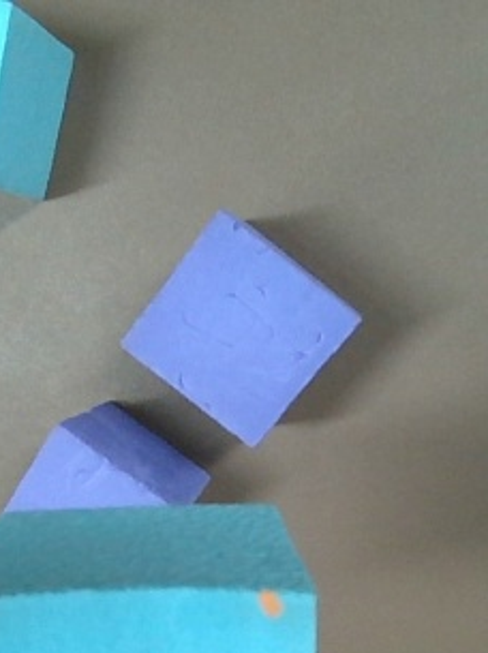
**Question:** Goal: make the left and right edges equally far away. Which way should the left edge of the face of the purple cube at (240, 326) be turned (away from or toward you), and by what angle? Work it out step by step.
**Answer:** Normal (right, down, forward): [-0.12, 0.04, -0.99]
Result: Turn it toward me by 7 degrees

